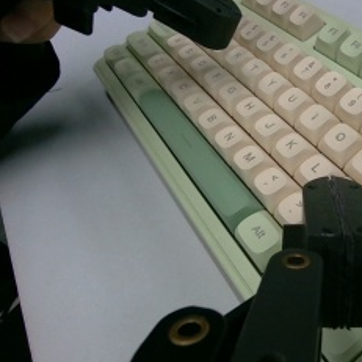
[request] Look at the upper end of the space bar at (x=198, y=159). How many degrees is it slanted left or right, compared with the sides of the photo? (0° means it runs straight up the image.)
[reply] left by 38 degrees
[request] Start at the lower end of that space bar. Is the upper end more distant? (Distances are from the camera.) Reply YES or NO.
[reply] YES
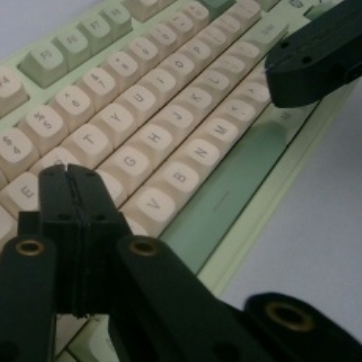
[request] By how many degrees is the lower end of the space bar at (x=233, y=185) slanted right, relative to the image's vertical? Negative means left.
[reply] -37
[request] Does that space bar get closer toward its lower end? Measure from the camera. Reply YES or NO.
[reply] YES
